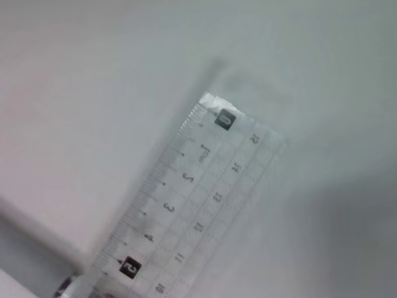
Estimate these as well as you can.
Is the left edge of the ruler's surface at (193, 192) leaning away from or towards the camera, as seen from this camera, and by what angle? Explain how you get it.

Normal (right, down, forward): (-0.13, -0.12, -0.98)
Result: 8° away

